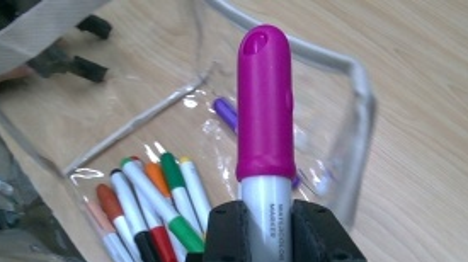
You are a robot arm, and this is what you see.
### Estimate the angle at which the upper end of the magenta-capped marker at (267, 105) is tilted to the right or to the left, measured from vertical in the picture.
To the left by 2 degrees

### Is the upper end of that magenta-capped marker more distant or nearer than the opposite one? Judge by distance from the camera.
More distant

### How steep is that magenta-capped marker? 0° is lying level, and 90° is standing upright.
15 degrees

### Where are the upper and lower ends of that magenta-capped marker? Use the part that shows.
(264, 25) and (270, 178)

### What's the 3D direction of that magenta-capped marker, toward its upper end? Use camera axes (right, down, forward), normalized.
(-0.02, -0.94, 0.34)

